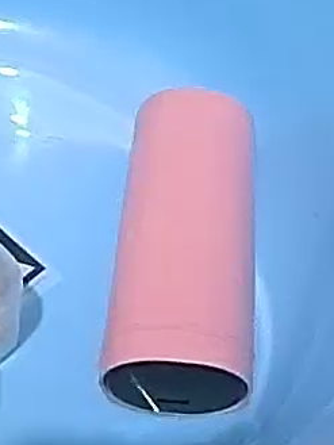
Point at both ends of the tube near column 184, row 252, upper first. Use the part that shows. column 197, row 89 and column 172, row 414
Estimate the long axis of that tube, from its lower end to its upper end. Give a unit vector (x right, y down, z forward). (0.08, -0.83, 0.56)
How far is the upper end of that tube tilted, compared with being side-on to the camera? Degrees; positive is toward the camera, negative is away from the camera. -33
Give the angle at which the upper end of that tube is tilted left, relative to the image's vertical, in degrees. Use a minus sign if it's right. -5
